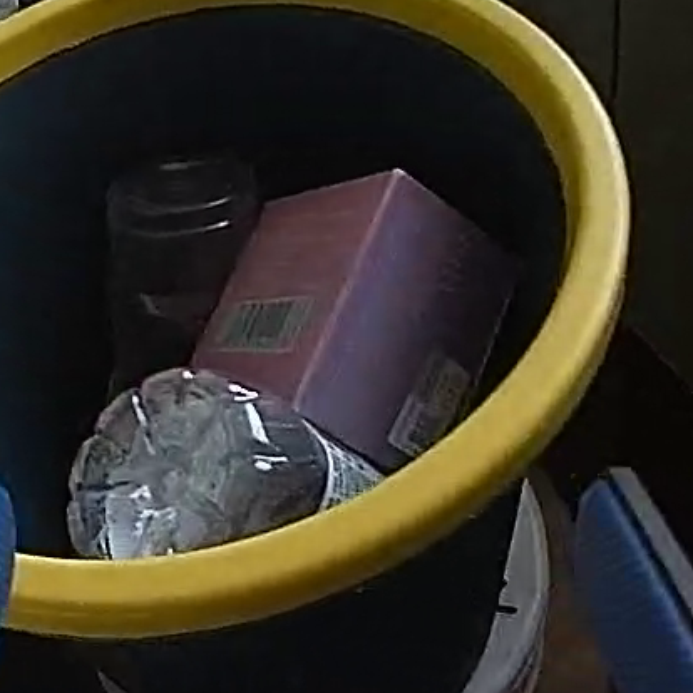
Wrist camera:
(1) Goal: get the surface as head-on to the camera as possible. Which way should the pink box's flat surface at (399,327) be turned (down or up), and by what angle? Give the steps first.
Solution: Normal (right, down, forward): [0.56, 0.03, -0.83]
Result: turn it 1 degree up
